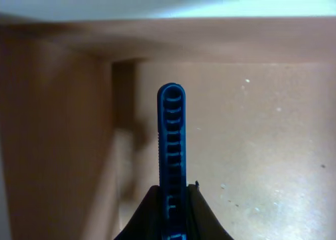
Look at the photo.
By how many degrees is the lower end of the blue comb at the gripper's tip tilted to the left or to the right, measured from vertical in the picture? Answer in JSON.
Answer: {"direction": "right", "degrees": 1}
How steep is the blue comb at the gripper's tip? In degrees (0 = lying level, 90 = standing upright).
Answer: 6°.
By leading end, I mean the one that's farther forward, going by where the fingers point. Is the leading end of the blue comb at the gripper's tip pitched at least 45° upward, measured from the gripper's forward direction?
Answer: Yes.
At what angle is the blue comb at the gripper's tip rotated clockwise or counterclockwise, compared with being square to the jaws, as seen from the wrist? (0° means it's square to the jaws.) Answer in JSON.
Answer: {"direction": "CCW", "degrees": 2}
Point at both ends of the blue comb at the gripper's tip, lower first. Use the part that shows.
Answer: <174, 239> and <171, 83>
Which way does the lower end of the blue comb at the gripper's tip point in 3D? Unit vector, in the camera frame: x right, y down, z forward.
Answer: [0.02, 1.00, 0.03]
